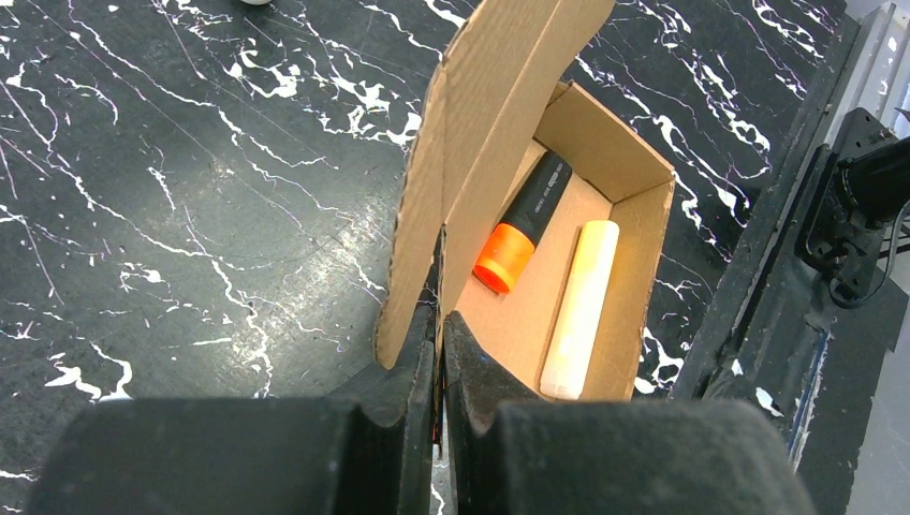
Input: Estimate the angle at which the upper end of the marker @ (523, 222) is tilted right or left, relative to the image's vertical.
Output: 29° right
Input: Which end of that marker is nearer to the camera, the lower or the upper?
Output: The lower end
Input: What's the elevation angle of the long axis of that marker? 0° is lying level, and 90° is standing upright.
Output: 5°
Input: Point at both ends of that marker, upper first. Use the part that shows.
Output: (560, 155) and (488, 287)
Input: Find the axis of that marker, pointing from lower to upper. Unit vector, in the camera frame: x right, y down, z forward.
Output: [0.46, -0.74, 0.49]
